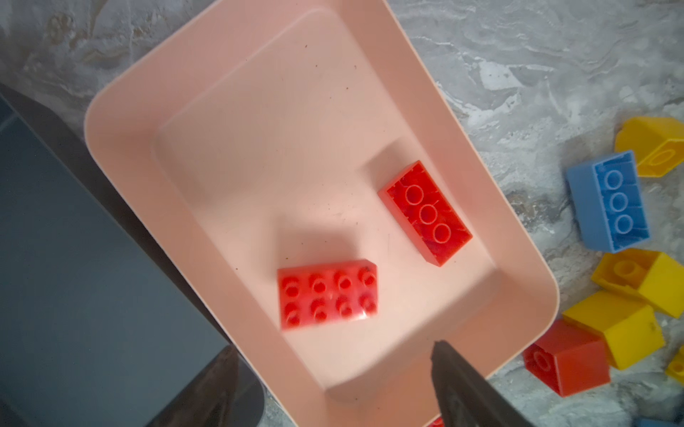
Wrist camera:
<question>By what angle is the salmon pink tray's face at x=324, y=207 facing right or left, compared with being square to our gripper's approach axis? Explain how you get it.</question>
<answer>Normal (right, down, forward): (0.08, 0.04, -1.00)
Fingers: (-0.04, -0.42, 0.90)
Result: 3 degrees right</answer>
